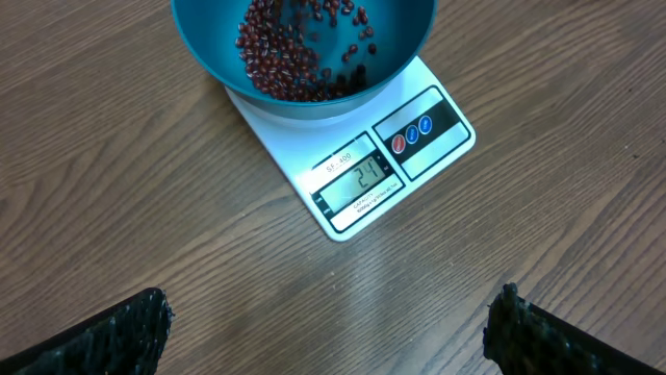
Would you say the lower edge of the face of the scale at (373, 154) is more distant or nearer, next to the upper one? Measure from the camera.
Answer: nearer
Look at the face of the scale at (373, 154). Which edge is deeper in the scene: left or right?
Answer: the right edge
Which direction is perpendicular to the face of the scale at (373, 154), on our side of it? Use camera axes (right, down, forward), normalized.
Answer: x=0.08, y=-0.11, z=-0.99
